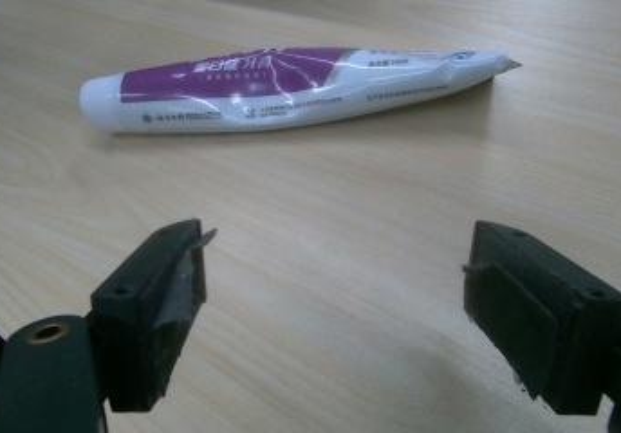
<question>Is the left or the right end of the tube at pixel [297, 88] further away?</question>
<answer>left</answer>
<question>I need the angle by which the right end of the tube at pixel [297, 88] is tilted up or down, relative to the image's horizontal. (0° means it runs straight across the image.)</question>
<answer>6 deg up</answer>
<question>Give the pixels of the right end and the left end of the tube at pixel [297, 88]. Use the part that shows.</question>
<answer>[520, 65] and [81, 111]</answer>
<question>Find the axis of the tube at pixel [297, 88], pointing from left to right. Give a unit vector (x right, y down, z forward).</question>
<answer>x=0.98, y=-0.03, z=-0.20</answer>
